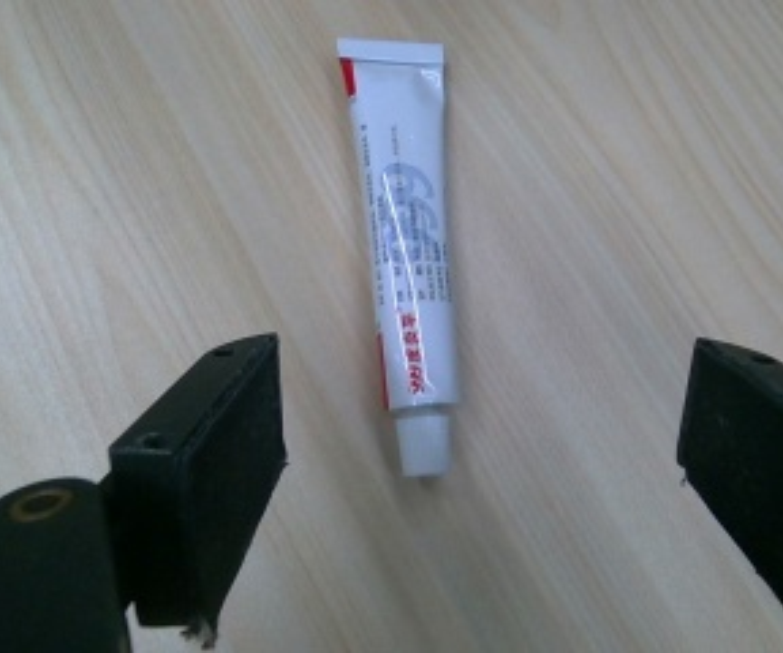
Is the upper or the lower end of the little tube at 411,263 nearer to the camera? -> the lower end
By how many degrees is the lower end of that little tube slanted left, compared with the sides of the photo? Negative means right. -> -4
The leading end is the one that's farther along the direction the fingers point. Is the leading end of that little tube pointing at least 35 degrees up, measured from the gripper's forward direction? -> yes
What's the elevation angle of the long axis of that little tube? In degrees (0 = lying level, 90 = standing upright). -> 4 degrees
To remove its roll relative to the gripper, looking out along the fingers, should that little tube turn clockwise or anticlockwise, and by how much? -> turn it clockwise by 5 degrees
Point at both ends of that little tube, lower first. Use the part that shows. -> 426,475 and 394,34
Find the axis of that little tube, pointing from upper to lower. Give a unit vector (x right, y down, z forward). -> x=0.06, y=0.97, z=-0.25
